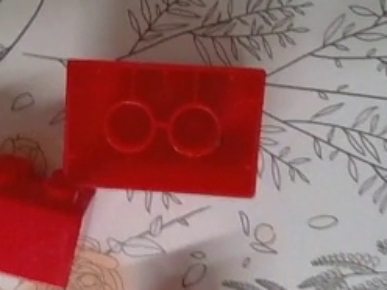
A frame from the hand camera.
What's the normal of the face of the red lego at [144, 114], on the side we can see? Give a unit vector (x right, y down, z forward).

[0.03, 0.09, -1.00]

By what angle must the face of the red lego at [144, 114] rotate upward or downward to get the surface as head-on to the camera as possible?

turn it upward by 2 degrees

